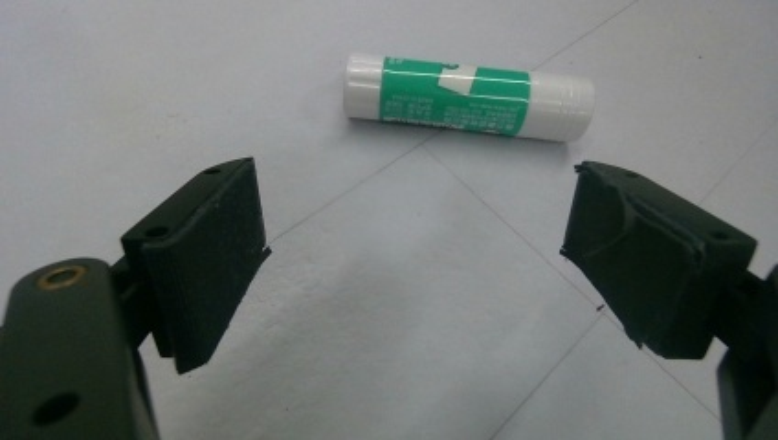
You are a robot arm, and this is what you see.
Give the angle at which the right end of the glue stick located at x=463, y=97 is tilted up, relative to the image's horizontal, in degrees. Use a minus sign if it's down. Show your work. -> Ends: right x=592, y=114; left x=344, y=83
Result: -7
